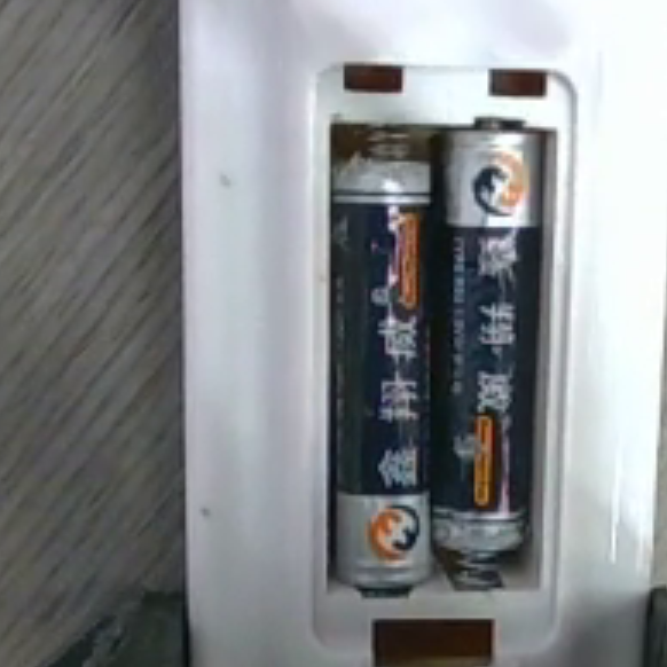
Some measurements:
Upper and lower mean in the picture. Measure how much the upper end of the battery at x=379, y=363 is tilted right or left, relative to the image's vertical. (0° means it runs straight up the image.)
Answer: 1 degree left
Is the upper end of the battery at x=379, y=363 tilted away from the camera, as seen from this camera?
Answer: No
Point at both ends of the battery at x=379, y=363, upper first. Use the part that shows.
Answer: x=374, y=128 and x=384, y=593
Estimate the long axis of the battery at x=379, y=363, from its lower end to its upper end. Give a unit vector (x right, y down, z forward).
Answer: (-0.02, -0.99, -0.12)
